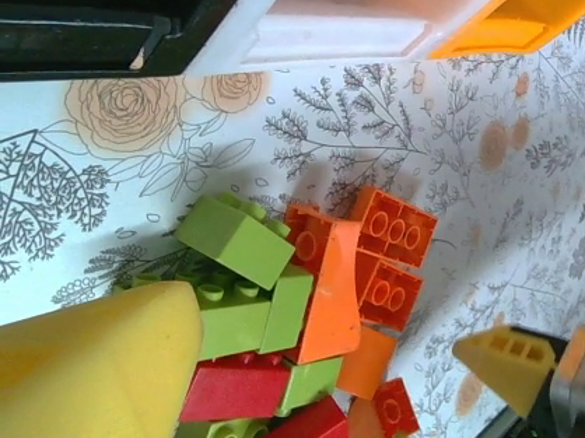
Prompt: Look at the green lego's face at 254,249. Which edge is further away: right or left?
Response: the right edge

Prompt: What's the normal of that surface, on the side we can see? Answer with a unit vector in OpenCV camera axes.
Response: (0.62, 0.28, -0.73)

